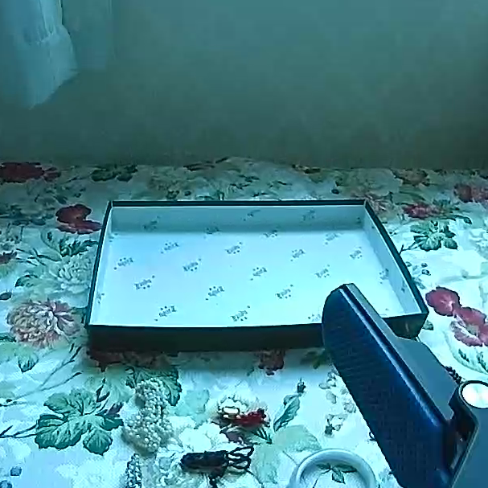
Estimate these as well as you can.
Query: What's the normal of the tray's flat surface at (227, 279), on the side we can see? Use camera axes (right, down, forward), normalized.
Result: x=0.09, y=-0.80, z=-0.60
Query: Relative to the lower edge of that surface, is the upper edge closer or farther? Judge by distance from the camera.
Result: farther
